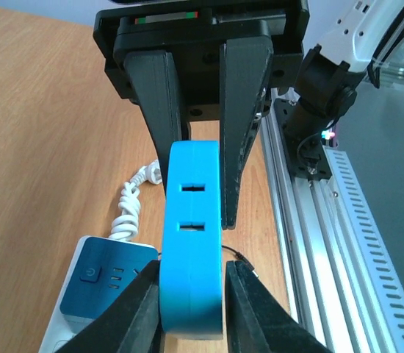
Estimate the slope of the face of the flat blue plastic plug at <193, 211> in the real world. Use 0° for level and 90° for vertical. 15 degrees
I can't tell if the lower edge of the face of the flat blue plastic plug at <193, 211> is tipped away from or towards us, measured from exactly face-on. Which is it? Towards
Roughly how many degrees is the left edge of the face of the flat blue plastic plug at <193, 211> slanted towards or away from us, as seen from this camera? Away by 3 degrees
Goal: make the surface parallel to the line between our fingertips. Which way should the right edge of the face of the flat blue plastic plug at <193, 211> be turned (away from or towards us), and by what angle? Turn it away from us by 2 degrees
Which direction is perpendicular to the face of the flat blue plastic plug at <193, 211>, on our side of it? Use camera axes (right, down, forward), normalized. x=-0.02, y=-0.54, z=-0.84
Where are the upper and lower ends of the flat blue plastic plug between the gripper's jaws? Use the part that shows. <194, 140> and <189, 338>
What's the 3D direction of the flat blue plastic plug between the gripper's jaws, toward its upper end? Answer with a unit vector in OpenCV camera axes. x=0.01, y=-0.86, z=0.51
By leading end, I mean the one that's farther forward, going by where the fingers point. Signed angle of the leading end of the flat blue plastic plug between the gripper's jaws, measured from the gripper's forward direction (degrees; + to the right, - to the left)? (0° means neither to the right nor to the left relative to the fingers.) 0
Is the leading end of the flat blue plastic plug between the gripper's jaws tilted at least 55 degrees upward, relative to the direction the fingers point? Nope
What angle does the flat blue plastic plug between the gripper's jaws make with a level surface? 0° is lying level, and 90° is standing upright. 10 degrees
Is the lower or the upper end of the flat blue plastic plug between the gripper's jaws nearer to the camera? Lower
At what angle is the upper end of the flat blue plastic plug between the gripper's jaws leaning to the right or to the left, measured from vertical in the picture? Right by 1 degree
